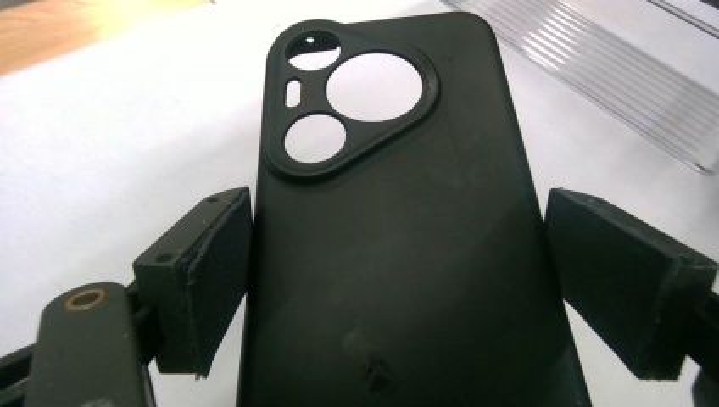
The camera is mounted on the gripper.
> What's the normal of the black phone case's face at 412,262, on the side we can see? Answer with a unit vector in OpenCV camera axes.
[-0.07, -0.37, -0.93]
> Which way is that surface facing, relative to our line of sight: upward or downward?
Up
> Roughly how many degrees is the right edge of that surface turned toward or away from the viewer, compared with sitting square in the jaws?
Toward by 4°
